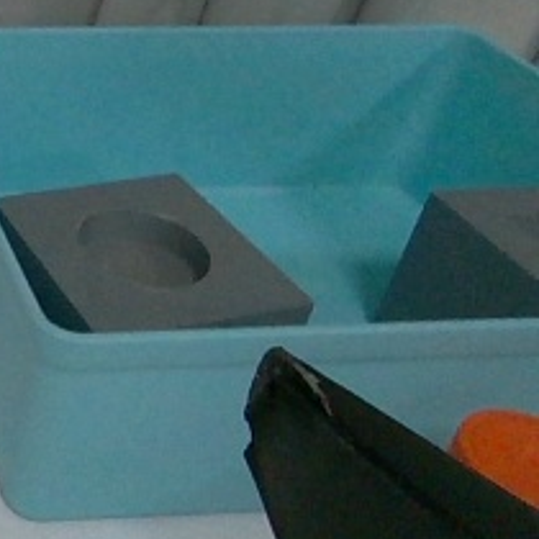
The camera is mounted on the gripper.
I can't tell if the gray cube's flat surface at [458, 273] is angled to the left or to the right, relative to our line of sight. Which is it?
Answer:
left
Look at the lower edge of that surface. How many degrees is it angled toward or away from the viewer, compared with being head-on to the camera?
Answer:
away by 7 degrees
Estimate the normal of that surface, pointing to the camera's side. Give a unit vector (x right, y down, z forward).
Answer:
(-0.84, 0.07, -0.53)
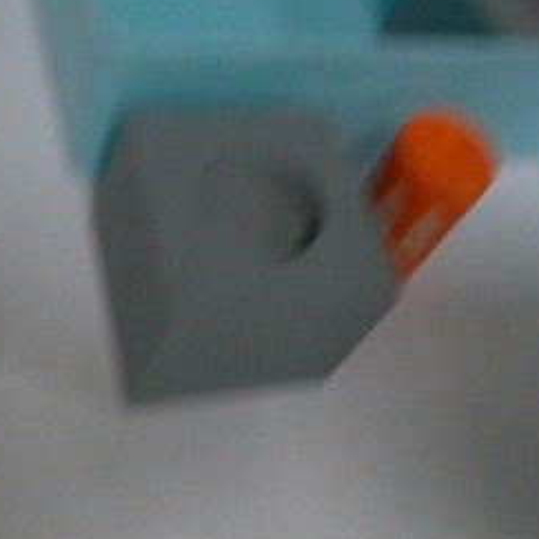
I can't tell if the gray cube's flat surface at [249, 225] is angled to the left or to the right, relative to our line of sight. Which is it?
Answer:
right
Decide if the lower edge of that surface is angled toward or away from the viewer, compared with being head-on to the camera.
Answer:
toward
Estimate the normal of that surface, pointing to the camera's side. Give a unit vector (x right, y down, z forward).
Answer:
(0.29, -0.50, -0.82)
